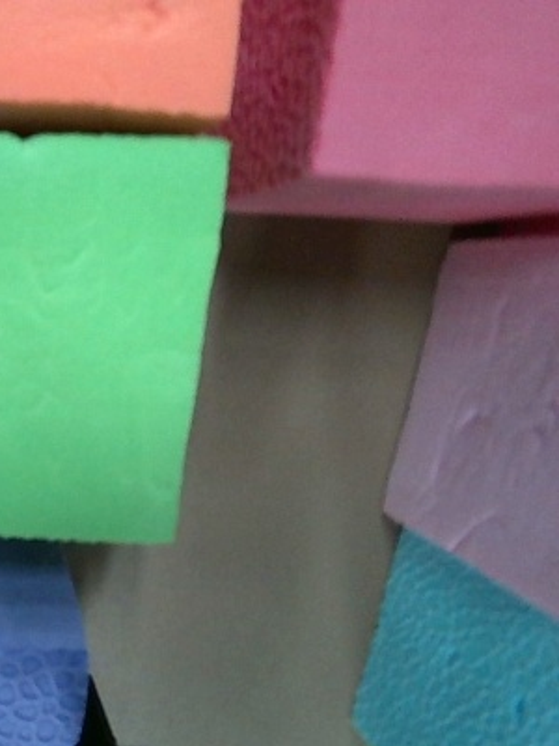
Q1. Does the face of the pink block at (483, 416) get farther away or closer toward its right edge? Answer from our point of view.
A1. closer

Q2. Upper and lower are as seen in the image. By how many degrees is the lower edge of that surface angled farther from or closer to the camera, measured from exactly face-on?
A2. closer by 9°

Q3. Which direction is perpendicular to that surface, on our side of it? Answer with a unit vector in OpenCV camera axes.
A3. x=-0.91, y=-0.10, z=-0.40

